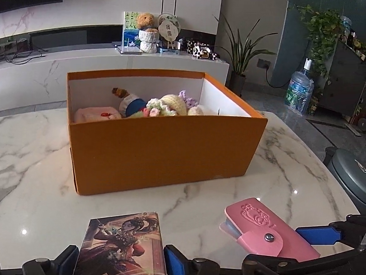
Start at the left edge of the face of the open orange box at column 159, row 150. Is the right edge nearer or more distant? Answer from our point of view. More distant.
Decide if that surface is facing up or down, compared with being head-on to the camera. Down.
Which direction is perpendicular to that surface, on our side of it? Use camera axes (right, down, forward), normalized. [0.39, 0.54, -0.75]
